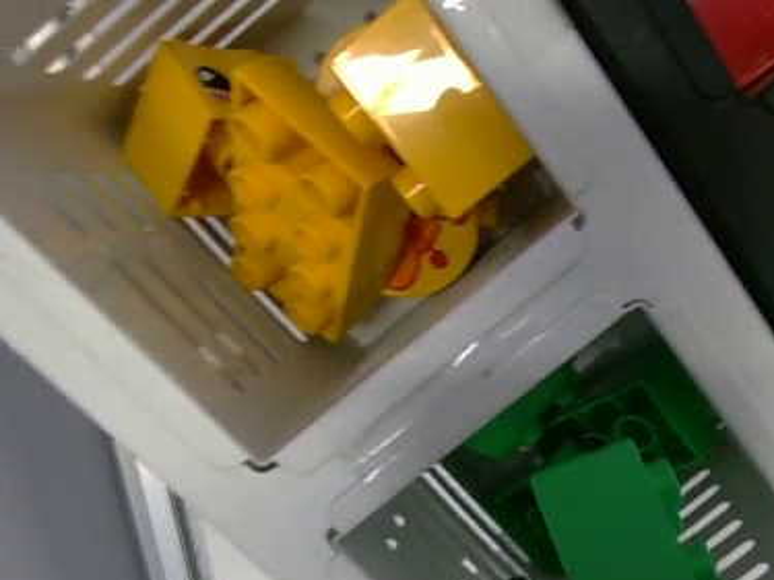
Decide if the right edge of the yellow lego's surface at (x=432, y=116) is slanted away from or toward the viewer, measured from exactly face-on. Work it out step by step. Normal (right, down, forward): x=-0.29, y=0.22, z=-0.93
Result: Toward.
